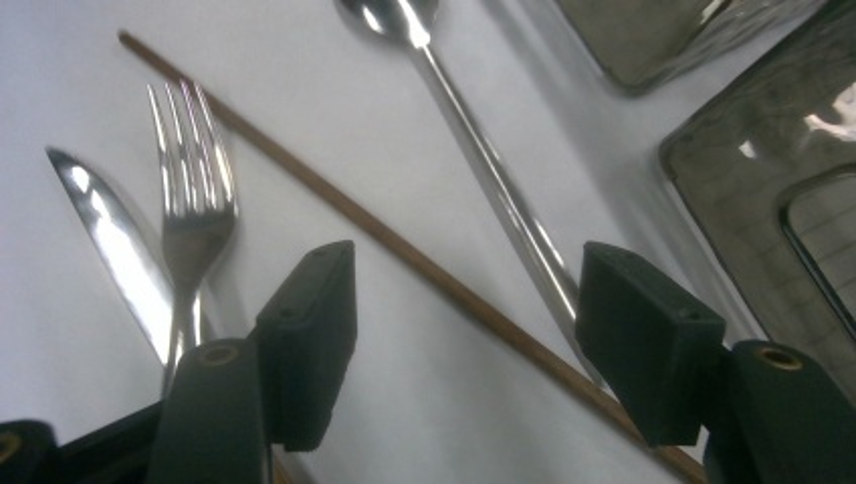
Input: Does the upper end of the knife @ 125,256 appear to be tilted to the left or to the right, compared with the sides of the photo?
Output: To the left
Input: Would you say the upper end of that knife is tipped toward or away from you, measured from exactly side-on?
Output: Away from me
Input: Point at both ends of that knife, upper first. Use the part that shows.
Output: 66,143 and 177,357
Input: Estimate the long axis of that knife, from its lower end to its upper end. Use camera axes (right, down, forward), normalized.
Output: x=-0.55, y=-0.81, z=0.18
